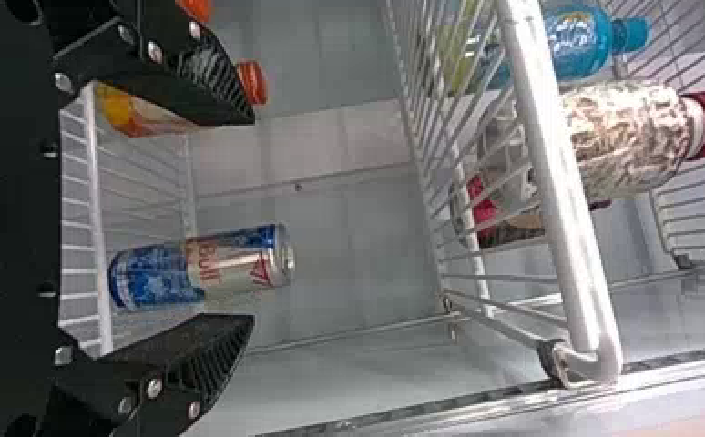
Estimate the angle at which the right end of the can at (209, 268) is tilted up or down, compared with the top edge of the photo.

10° up

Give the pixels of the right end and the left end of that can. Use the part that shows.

(293, 254) and (110, 286)

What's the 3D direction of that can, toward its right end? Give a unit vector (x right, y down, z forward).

[0.98, -0.17, -0.06]

